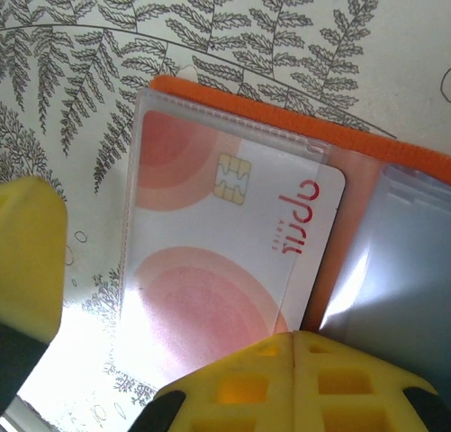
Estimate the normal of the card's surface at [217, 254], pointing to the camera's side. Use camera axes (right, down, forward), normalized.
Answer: x=-0.56, y=0.24, z=-0.79
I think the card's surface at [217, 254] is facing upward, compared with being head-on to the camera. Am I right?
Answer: no
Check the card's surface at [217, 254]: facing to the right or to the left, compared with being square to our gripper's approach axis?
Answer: left
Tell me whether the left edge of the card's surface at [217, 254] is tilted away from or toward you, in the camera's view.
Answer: away
